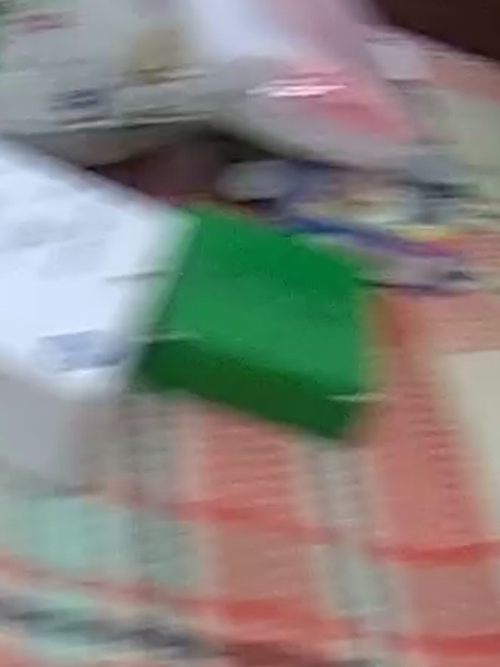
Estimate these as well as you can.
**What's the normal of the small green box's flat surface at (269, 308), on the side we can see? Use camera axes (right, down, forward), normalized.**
x=0.35, y=-0.73, z=-0.59

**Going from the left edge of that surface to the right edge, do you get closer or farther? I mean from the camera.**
farther

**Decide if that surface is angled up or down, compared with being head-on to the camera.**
up

